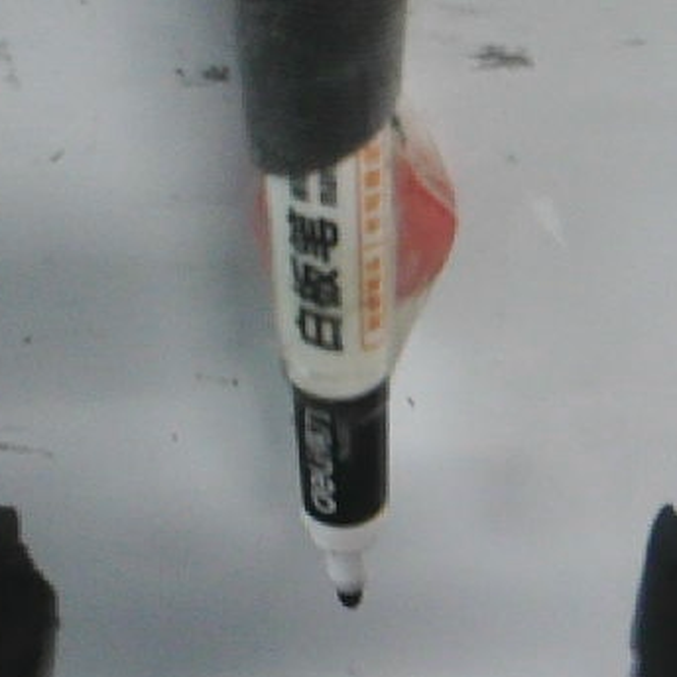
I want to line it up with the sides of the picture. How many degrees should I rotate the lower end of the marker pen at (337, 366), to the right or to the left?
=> Turn it left by 2°
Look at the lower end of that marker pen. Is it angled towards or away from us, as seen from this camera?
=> Away
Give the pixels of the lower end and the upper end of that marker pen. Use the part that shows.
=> (345, 607) and (328, 126)
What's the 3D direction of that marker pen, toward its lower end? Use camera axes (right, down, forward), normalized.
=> [0.03, 0.76, 0.65]
